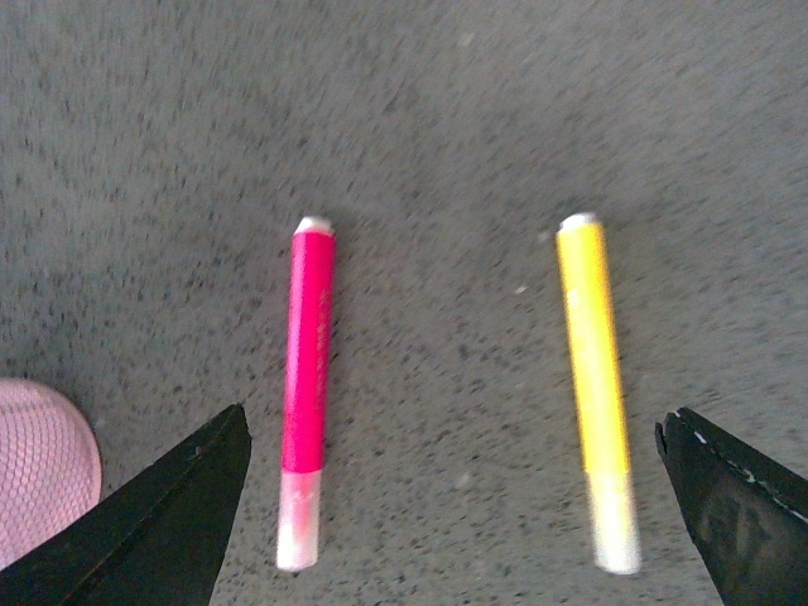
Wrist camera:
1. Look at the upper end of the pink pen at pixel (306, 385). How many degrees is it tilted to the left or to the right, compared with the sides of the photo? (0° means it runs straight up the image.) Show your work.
Ends: upper (316, 217); lower (296, 571)
Result: 3 deg right.
